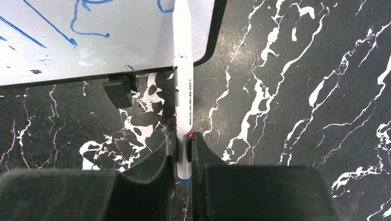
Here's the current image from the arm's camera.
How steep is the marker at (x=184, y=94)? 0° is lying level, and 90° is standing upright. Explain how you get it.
Ends: lower (x=185, y=182); upper (x=182, y=0)
Axis, upper to lower (right, down, forward): (-0.02, 0.87, 0.50)
Up: (0.11, 0.33, -0.94)
Result: 11°
